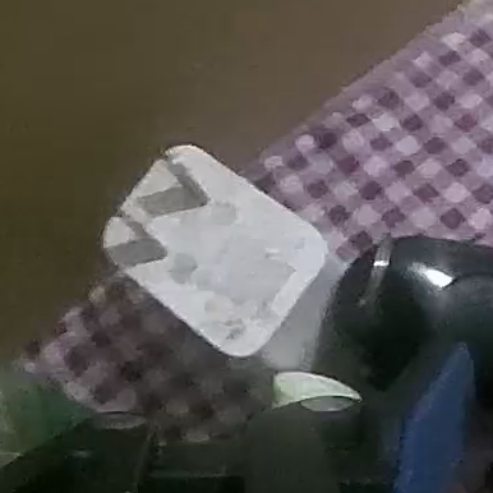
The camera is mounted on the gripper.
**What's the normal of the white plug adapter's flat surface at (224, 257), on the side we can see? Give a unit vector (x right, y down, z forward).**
x=-0.33, y=-0.37, z=-0.87

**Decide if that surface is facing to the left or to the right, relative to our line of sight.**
Left.

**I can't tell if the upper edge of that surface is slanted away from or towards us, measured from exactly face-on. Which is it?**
Away.

